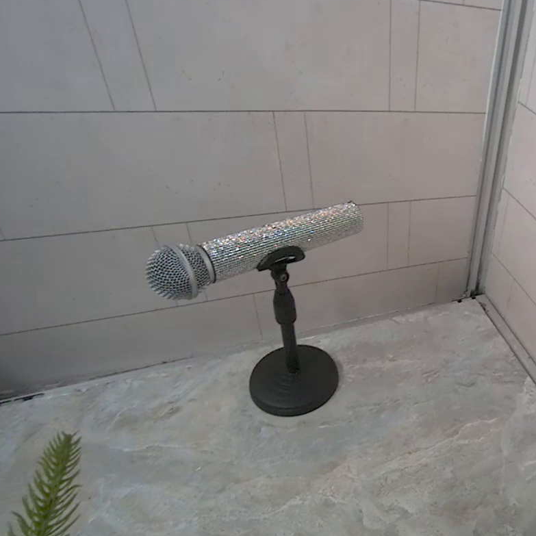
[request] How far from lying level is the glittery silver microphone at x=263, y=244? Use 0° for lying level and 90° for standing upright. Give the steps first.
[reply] Ends: right x=360, y=210; left x=149, y=284
Axis, left to right (right, down, forward): x=0.85, y=-0.36, z=0.39
Up: x=-0.12, y=-0.81, z=-0.57
Result: 2°
